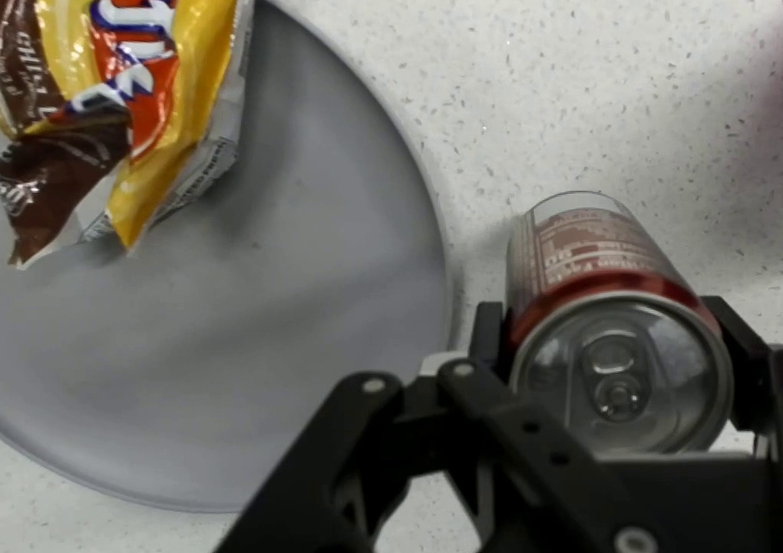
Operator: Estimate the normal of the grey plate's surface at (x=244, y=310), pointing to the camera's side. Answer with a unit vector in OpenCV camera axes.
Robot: (-0.22, 0.36, -0.91)
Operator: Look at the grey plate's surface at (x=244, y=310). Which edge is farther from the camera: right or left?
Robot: the left edge
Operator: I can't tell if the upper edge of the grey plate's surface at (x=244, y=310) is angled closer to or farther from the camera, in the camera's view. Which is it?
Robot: closer to the camera
